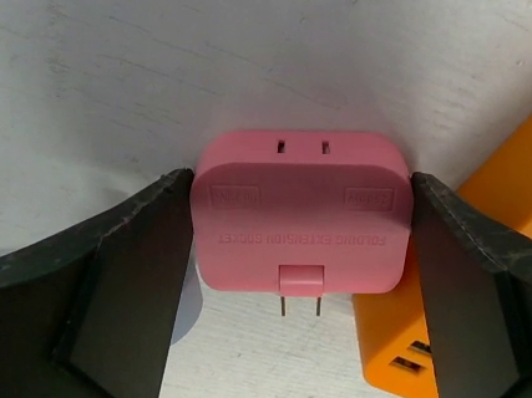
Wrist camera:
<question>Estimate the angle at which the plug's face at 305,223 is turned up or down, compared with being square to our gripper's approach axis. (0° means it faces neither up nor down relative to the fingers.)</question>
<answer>up by 23 deg</answer>
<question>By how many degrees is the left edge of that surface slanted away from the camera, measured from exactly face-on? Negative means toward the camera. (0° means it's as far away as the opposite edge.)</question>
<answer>2</answer>
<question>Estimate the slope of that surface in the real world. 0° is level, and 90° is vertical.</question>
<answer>3 deg</answer>
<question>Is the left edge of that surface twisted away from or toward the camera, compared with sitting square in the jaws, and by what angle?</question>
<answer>0 deg</answer>
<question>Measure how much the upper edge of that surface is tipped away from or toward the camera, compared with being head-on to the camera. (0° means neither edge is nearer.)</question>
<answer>toward by 39 deg</answer>
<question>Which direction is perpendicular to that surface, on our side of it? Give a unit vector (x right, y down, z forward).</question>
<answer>(-0.10, 0.58, -0.81)</answer>
